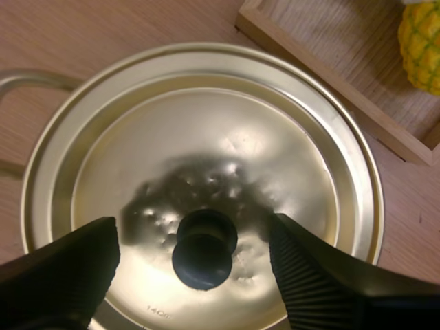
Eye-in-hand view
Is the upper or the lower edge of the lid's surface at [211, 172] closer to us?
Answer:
Upper.
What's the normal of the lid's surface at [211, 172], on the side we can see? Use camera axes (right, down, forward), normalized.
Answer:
x=0.02, y=0.14, z=-0.99
